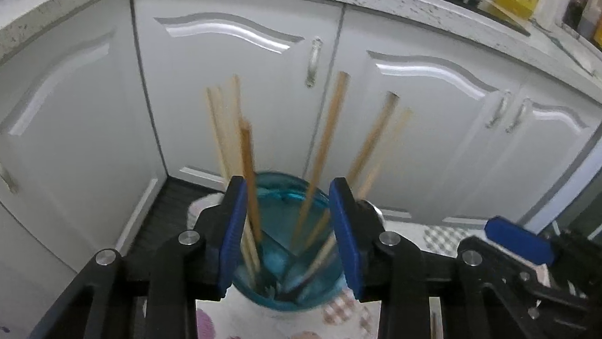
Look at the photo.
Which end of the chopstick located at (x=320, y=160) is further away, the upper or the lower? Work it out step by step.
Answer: Ends: upper (x=345, y=72); lower (x=292, y=247)
Axis, lower to upper (right, down, forward): [0.24, -0.87, -0.43]
Result: Lower
